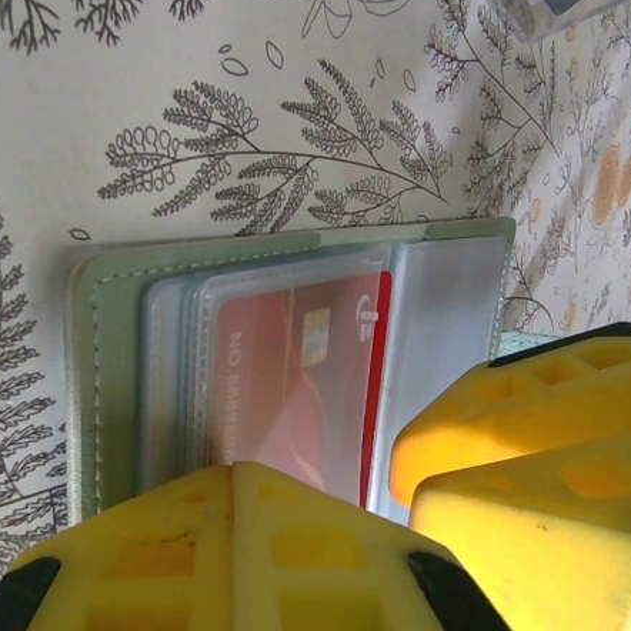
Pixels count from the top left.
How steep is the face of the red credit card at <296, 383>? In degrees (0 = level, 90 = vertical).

2 degrees

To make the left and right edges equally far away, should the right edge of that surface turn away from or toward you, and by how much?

turn it 56 degrees toward me

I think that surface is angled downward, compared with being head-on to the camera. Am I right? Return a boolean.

true

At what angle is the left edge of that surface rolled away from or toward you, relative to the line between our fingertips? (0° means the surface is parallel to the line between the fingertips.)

46 degrees toward

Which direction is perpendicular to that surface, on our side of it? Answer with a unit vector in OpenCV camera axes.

x=0.81, y=0.23, z=-0.54

